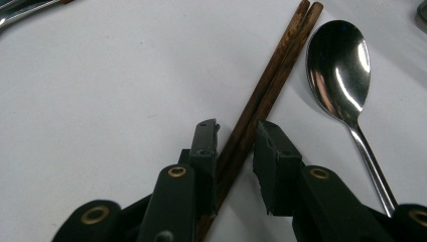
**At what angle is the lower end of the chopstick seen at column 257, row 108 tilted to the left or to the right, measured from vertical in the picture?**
Left by 27 deg

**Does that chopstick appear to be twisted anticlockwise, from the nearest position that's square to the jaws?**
No

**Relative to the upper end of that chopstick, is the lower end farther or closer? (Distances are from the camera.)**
Closer

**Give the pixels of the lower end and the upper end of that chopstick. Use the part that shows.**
column 208, row 203 and column 313, row 0

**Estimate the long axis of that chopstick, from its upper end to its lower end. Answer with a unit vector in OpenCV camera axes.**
[-0.48, 0.85, -0.21]

